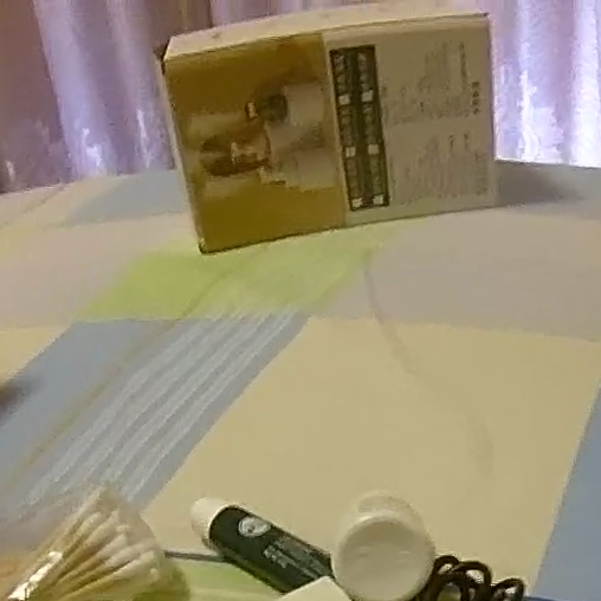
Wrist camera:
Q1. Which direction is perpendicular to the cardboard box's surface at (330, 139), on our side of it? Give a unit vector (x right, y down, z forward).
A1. (0.13, 0.38, -0.91)

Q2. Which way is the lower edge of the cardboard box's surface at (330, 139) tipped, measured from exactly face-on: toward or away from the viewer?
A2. away

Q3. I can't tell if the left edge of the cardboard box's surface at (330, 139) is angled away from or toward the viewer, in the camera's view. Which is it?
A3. toward

